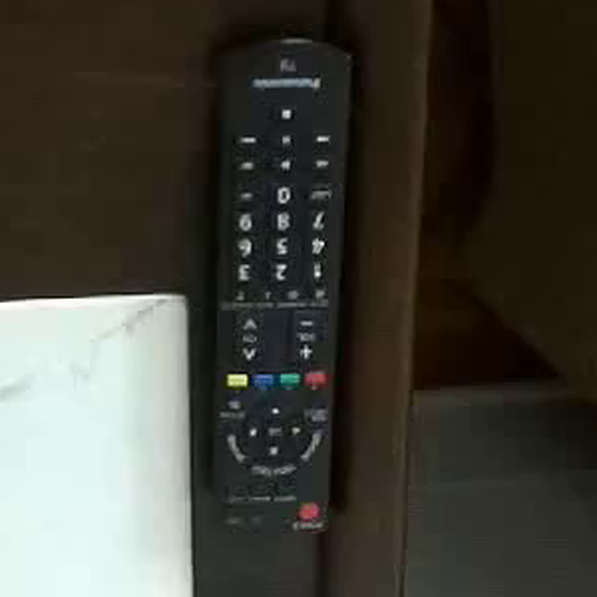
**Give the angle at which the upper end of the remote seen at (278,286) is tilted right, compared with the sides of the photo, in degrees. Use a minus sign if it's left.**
1

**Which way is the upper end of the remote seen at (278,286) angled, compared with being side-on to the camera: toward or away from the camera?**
Toward.

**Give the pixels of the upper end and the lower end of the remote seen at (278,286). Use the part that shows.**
(283,38) and (272,530)

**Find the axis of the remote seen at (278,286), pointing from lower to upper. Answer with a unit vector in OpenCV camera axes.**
(0.02, -0.96, -0.29)

